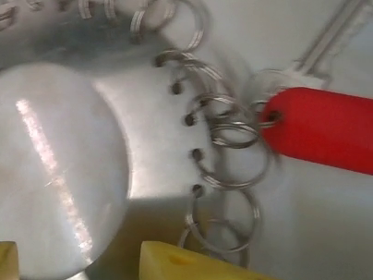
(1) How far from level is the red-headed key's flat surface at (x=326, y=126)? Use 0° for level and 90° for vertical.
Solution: 8 degrees
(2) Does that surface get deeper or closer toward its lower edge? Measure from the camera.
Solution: closer
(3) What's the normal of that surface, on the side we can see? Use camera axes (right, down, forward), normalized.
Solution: x=-0.03, y=-0.20, z=-0.98
